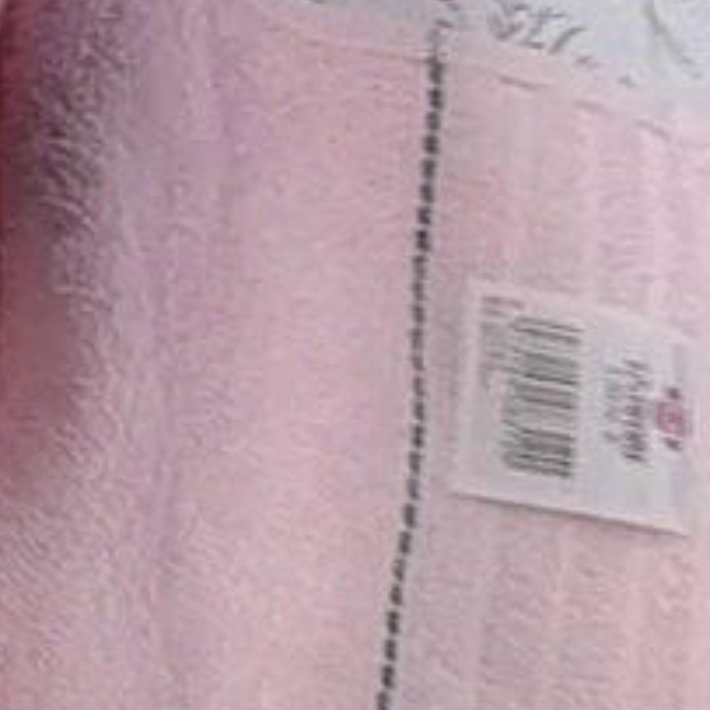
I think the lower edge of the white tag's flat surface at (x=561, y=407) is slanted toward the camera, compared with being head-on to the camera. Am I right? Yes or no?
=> yes
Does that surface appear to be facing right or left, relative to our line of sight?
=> right
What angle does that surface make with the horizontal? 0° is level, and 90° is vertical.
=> 3°
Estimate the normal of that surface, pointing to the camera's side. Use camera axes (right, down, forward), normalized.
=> [0.41, -0.26, -0.87]
